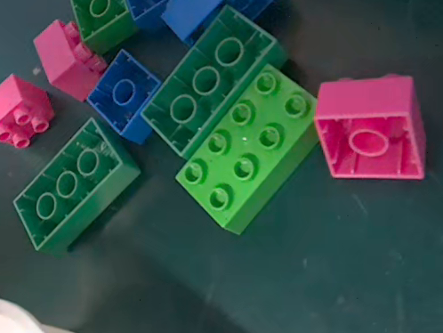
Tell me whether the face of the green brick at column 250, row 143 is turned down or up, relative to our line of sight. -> up
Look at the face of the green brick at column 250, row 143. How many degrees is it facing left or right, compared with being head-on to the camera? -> 20 degrees left
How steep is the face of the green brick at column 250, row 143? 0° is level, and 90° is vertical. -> 2 degrees
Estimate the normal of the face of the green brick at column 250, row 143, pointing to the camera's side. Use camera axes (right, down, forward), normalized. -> (-0.37, -0.19, -0.91)
